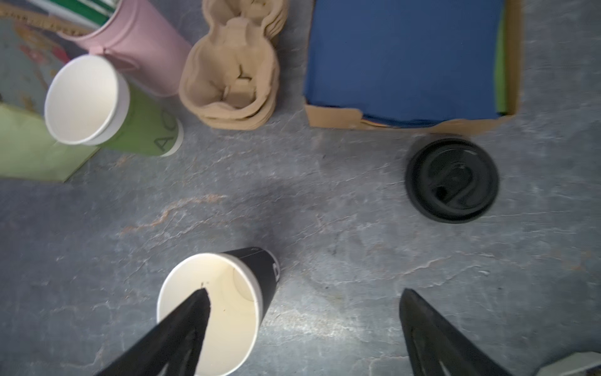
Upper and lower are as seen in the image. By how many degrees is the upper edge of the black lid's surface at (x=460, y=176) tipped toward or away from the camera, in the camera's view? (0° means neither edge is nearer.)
8° away from the camera.
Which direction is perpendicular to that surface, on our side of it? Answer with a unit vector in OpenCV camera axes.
(-0.26, -0.08, -0.96)
